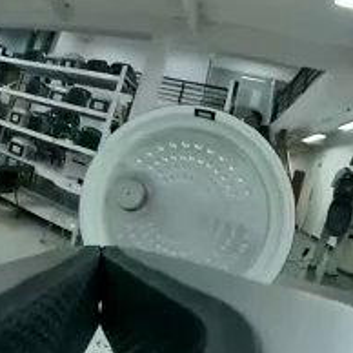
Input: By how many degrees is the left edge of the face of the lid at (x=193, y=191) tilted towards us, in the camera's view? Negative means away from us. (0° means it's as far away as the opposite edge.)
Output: -8
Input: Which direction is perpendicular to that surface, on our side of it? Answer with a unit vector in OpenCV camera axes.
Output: (-0.19, -0.04, -0.98)
